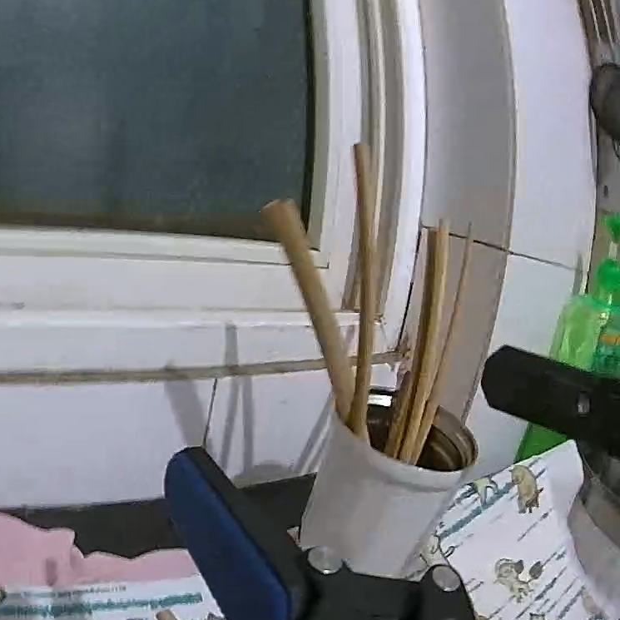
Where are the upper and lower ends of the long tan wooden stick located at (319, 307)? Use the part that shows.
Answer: (276, 200) and (350, 418)
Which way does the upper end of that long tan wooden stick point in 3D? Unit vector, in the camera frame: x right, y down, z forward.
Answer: [-0.34, -0.86, -0.38]
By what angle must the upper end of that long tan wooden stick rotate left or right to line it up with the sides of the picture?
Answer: Turn it 19 deg right
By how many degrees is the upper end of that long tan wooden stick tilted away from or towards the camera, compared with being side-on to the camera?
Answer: 24 deg towards the camera
